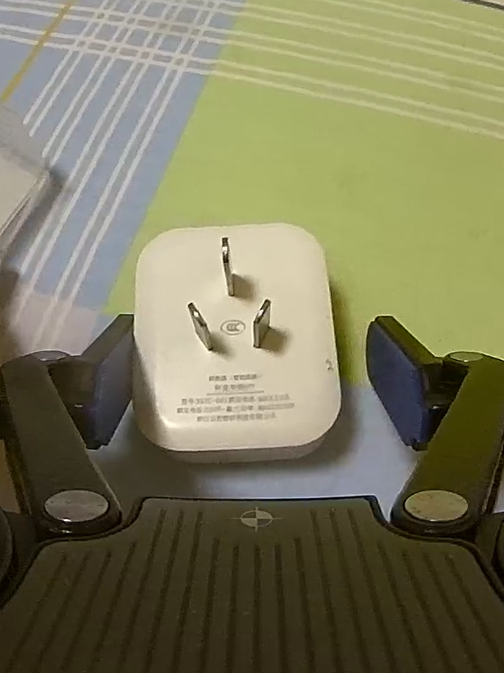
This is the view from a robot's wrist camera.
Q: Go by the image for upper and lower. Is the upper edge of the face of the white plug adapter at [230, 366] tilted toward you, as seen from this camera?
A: No
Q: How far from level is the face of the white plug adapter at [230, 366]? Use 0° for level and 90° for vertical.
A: 3 degrees
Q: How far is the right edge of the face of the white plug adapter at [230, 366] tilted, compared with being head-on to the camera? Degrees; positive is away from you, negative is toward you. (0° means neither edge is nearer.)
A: -3
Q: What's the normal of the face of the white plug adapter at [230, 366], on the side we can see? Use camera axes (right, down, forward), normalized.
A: [-0.02, -0.35, -0.94]
